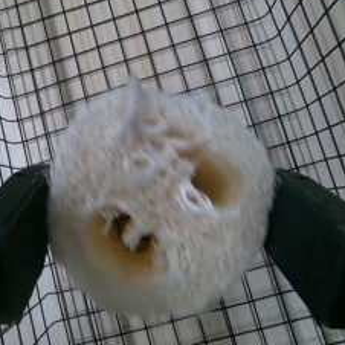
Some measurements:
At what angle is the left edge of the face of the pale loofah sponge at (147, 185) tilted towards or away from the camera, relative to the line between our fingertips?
0 degrees
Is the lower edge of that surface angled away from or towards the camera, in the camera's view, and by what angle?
12 degrees away
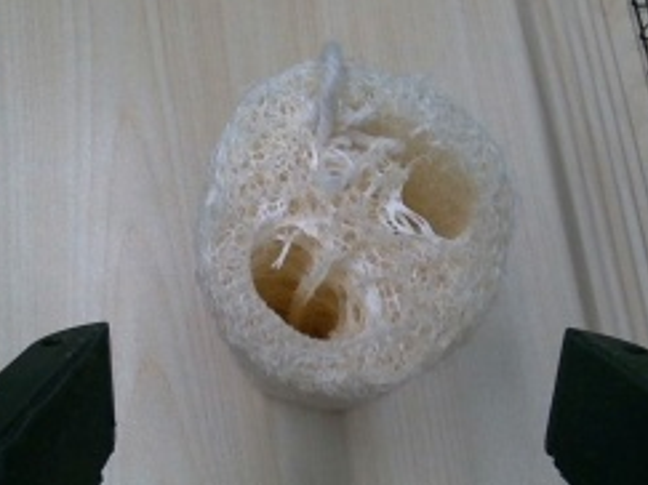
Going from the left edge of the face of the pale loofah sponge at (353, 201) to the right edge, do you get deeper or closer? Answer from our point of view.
deeper
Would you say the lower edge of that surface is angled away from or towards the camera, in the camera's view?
towards
